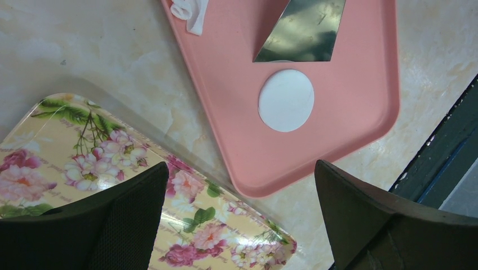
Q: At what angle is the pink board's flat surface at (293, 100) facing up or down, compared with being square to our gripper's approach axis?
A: up by 32 deg
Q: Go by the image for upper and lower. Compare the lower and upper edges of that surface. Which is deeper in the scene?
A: lower
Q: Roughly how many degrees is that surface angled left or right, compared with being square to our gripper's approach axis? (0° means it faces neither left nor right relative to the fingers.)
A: right by 23 deg
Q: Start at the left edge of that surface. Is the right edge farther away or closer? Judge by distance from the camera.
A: farther away
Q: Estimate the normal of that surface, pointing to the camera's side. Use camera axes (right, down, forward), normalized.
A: x=0.32, y=0.29, z=-0.90
